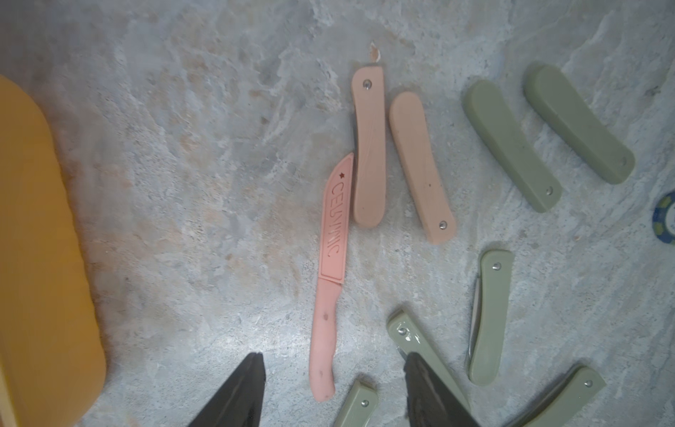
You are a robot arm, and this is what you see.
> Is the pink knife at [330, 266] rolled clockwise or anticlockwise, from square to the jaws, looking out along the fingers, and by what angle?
6 degrees clockwise
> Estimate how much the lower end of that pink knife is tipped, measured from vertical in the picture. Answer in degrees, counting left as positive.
5
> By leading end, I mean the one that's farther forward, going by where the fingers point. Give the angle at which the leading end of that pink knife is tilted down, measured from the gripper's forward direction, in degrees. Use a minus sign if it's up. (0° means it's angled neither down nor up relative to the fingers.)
-66
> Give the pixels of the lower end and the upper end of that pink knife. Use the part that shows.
[317, 401] and [341, 151]
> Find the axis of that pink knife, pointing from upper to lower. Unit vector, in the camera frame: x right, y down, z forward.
[-0.10, 0.99, 0.01]
